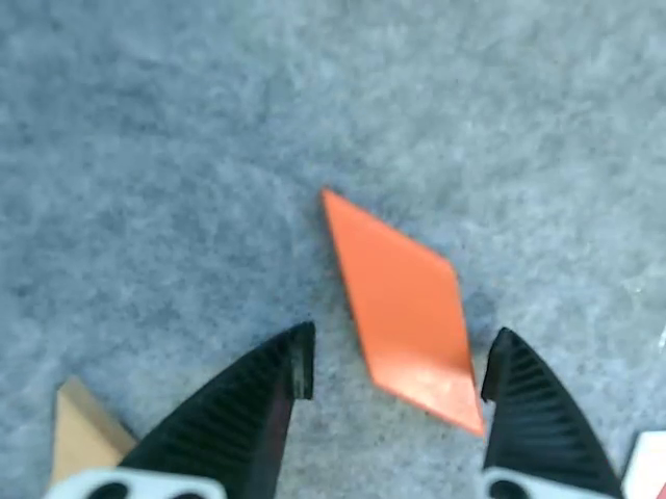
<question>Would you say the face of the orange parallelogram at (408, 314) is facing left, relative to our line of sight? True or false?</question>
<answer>false</answer>
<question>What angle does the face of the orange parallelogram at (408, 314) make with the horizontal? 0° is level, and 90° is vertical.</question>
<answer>1°</answer>
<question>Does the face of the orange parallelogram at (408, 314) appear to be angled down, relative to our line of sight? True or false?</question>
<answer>true</answer>
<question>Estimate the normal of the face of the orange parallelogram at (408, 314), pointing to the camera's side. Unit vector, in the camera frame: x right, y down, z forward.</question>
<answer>x=0.11, y=0.24, z=-0.96</answer>
